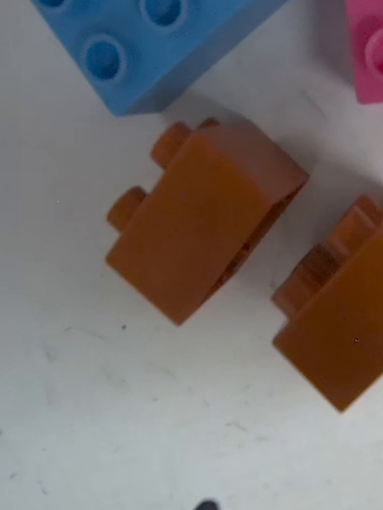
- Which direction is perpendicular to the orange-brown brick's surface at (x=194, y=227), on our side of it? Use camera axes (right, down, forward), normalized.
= (-0.40, 0.27, -0.88)
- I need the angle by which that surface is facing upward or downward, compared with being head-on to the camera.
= 15 degrees down
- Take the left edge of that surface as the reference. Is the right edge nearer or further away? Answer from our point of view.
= nearer
